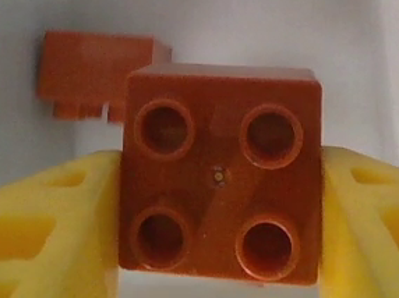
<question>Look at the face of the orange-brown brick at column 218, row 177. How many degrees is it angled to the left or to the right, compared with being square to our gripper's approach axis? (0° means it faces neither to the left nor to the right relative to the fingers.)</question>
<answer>9° to the left</answer>
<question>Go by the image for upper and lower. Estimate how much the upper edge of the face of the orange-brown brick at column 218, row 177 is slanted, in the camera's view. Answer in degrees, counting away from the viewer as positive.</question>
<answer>-16</answer>
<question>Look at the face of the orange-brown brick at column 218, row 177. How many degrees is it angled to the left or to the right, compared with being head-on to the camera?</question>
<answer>7° to the left</answer>
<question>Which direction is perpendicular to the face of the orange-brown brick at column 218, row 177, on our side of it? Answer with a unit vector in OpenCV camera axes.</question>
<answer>x=-0.15, y=0.23, z=-0.96</answer>
